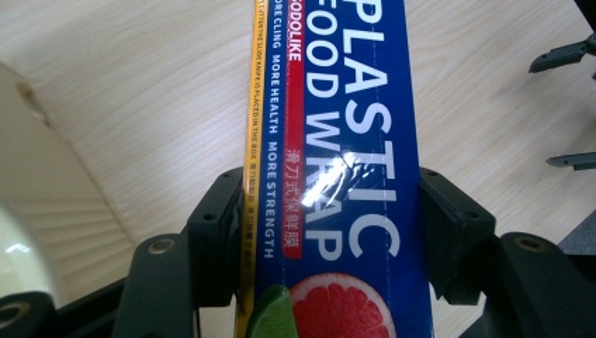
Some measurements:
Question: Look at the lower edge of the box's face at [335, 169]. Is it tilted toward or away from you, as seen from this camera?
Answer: toward me

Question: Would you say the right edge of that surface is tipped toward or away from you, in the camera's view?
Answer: away from me

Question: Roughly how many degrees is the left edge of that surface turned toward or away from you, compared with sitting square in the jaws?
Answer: toward me by 5°

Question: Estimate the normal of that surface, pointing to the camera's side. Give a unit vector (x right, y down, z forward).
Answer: x=0.09, y=-0.32, z=-0.94

